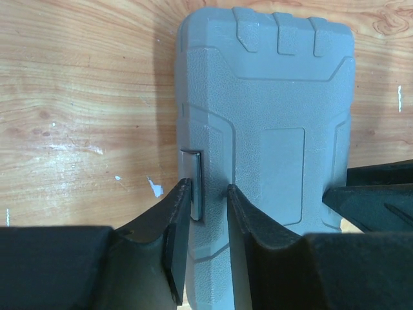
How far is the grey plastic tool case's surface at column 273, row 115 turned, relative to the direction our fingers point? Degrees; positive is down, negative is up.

-41

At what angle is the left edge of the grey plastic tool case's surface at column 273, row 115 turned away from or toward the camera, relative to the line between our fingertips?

20° toward

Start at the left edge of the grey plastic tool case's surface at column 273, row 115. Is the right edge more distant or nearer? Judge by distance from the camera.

More distant

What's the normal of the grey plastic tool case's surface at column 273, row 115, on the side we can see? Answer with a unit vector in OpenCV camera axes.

[0.31, 0.15, -0.94]

